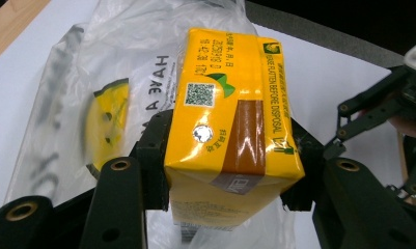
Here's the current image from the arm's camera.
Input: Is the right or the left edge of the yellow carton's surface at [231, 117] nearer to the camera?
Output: The left edge.
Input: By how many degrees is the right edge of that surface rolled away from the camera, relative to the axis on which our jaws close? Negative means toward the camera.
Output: 3
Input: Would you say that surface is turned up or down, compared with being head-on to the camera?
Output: Up.
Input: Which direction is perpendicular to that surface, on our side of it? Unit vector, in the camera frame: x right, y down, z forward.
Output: [0.11, -0.44, -0.89]
